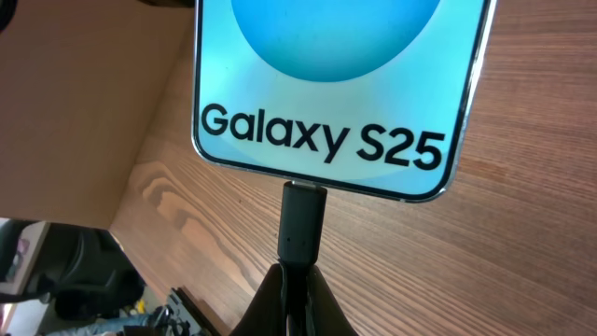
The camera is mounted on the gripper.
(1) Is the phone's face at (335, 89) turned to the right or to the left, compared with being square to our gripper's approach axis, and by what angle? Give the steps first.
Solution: Normal (right, down, forward): [-0.25, 0.18, -0.95]
Fingers: [0.00, -0.42, 0.91]
Result: 15 deg left
